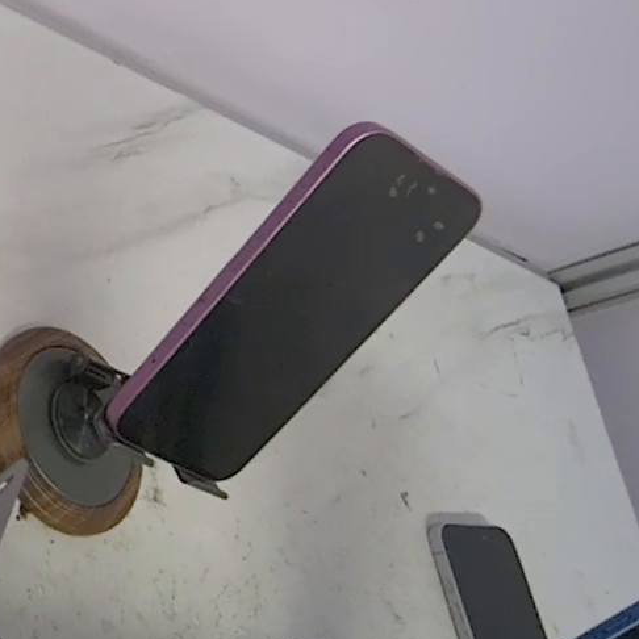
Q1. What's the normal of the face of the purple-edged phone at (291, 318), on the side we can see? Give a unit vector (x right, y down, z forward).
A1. (0.52, 0.55, -0.65)

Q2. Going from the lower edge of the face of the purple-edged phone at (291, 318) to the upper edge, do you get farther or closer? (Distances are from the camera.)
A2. Closer.

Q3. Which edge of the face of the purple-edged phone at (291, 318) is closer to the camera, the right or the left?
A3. Left.

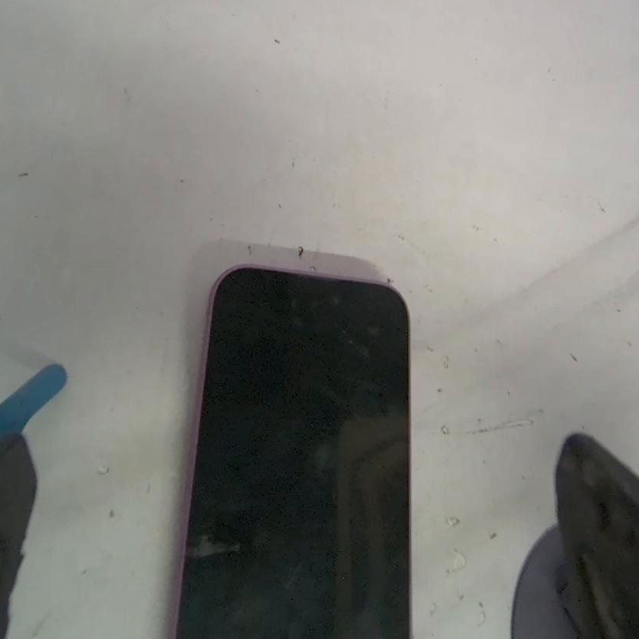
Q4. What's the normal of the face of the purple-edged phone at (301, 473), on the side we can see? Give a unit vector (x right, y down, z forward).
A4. (0.33, -0.06, -0.94)

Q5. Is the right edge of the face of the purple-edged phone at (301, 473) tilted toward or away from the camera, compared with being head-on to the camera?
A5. Away.

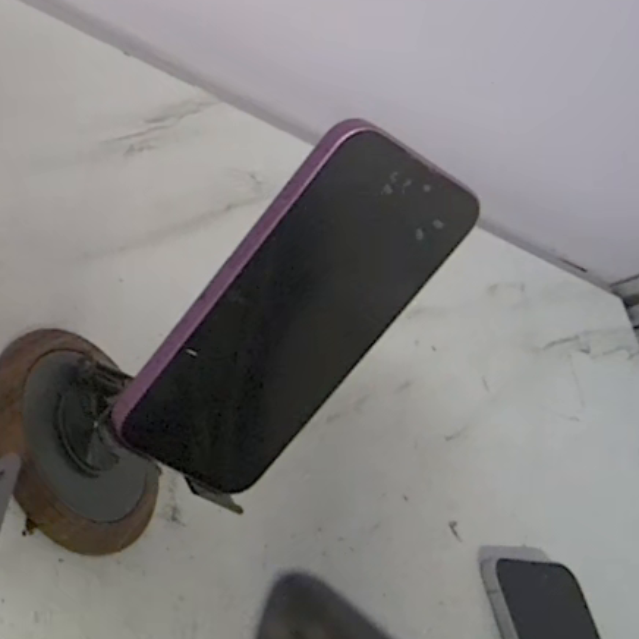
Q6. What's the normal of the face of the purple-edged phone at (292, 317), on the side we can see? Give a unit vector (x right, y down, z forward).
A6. (0.49, 0.54, -0.68)

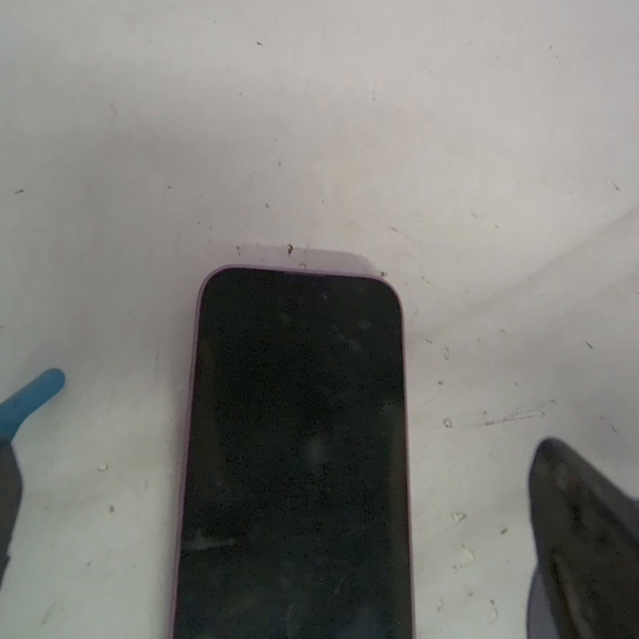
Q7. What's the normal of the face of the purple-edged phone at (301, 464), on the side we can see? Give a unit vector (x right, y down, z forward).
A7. (0.25, -0.08, -0.96)

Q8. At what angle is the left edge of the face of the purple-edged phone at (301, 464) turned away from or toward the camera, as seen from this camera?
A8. Toward by 13 deg.

